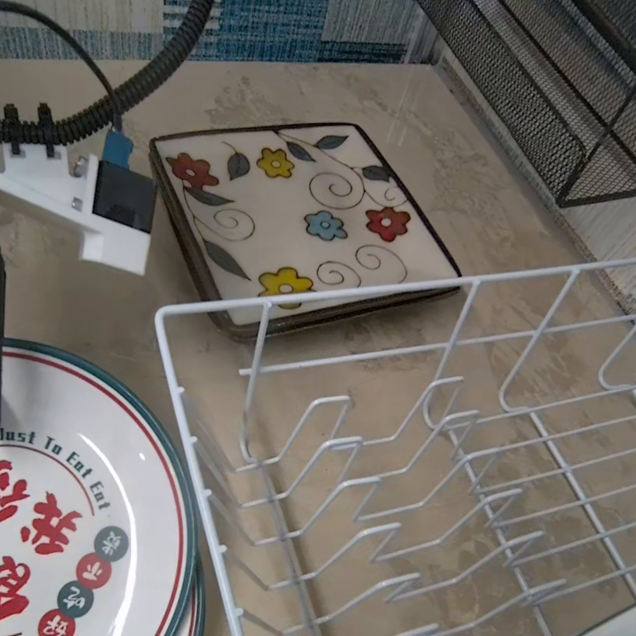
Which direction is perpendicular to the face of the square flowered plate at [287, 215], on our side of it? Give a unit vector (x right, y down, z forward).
[0.24, -0.66, -0.71]
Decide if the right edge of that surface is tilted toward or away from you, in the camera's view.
away from me
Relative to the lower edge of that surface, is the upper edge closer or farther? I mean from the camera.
farther
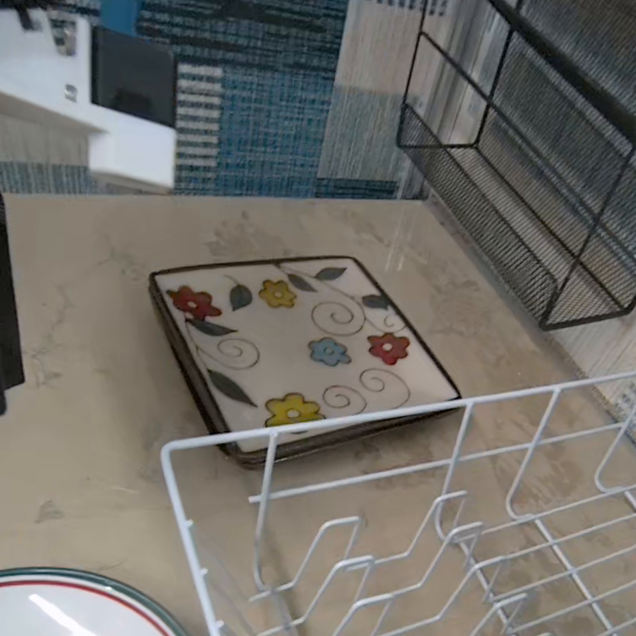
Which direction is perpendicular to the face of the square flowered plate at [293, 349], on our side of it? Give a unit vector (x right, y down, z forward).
[0.19, -0.78, -0.59]
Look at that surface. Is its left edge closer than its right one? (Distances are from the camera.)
yes
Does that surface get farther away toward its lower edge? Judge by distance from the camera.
no
